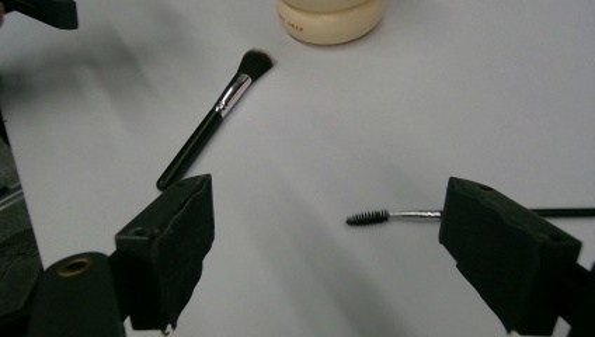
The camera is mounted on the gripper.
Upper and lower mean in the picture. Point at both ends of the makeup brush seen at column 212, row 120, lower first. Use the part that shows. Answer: column 161, row 190 and column 263, row 51
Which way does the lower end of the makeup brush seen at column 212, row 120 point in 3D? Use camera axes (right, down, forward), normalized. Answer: (-0.42, 0.80, -0.42)
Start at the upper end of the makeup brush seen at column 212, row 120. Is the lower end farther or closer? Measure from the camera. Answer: Closer
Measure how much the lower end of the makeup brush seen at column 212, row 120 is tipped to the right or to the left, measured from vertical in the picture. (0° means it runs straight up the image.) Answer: 36 deg left
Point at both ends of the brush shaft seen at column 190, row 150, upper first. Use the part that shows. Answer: column 218, row 113 and column 161, row 189
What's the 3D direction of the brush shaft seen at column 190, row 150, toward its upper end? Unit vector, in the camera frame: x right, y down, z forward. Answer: (0.46, -0.80, 0.38)
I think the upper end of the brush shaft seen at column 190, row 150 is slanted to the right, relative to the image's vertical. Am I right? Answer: Yes
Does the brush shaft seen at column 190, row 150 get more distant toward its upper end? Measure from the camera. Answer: Yes
